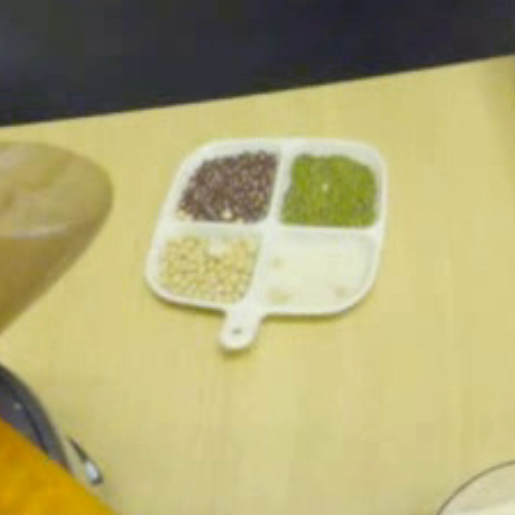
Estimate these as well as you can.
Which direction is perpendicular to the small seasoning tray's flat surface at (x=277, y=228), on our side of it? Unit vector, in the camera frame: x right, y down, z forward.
x=-0.07, y=-0.59, z=-0.80
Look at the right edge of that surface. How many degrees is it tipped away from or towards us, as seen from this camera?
4 degrees towards
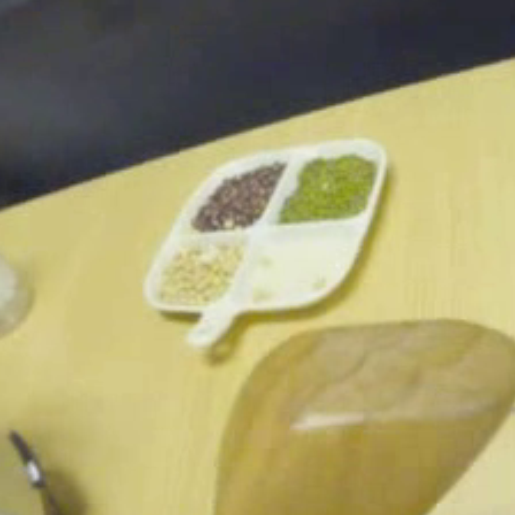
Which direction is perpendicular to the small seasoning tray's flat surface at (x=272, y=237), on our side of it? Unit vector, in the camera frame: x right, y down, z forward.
x=-0.46, y=-0.67, z=-0.59
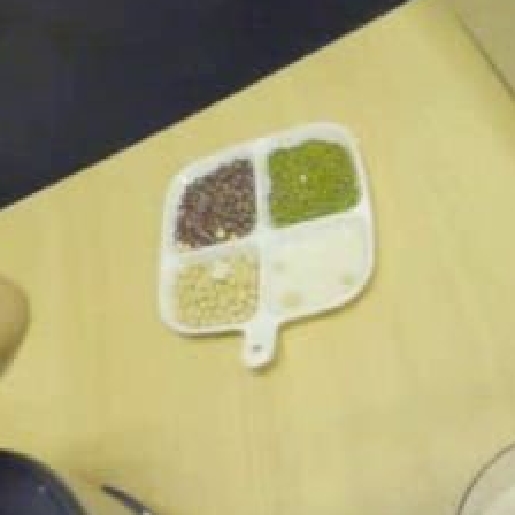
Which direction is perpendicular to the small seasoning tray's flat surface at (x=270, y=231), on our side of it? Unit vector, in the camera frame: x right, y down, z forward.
x=-0.36, y=-0.49, z=-0.79
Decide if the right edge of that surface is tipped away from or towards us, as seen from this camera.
Towards
